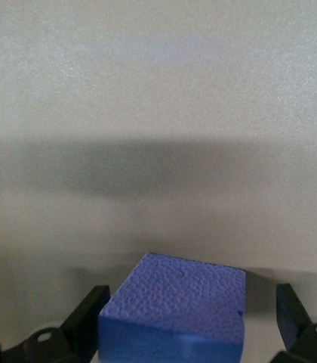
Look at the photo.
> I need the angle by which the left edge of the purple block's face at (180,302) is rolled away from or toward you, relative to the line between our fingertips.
7 degrees toward
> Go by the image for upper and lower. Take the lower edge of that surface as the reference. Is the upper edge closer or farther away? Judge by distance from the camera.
farther away
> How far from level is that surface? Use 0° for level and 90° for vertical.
87 degrees
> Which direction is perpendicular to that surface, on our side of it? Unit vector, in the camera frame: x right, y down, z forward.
x=0.07, y=-0.96, z=-0.27
